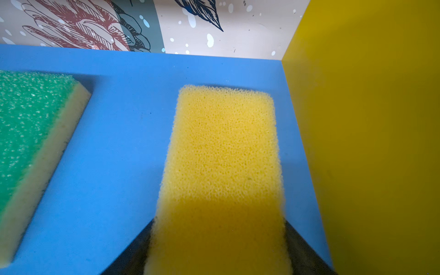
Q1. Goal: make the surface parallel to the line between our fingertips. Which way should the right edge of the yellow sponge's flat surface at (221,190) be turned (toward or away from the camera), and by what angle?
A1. Turn it toward the camera by 5 deg

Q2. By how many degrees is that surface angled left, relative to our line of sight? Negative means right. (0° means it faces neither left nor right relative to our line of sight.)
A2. -6

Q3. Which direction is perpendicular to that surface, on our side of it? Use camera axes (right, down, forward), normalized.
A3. x=0.10, y=-0.42, z=-0.90

